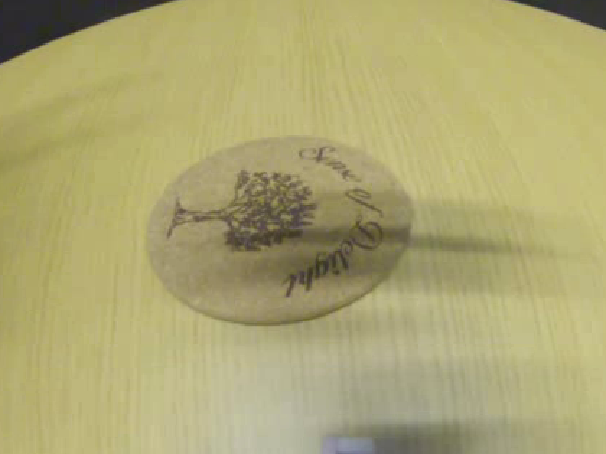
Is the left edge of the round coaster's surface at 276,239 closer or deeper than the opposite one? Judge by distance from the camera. deeper
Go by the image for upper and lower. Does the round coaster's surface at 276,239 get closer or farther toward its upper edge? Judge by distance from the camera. farther
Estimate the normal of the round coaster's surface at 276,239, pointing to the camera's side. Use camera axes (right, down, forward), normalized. (-0.08, -0.57, -0.82)
